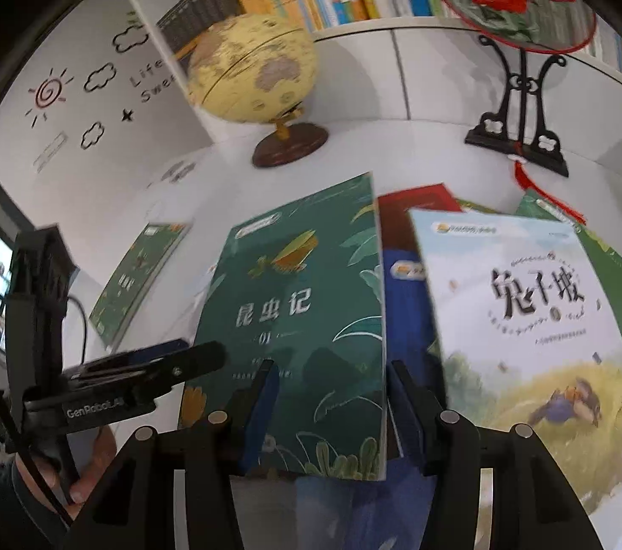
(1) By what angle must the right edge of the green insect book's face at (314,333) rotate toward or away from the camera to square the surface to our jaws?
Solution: turn it away from the camera by 26 degrees
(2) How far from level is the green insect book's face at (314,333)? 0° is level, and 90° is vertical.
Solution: 11 degrees
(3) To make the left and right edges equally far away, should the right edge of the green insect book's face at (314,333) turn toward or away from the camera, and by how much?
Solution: turn it away from the camera by 32 degrees
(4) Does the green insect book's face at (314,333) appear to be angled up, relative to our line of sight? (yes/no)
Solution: yes
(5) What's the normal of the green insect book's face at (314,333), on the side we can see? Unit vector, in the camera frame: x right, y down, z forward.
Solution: (-0.48, -0.58, -0.65)
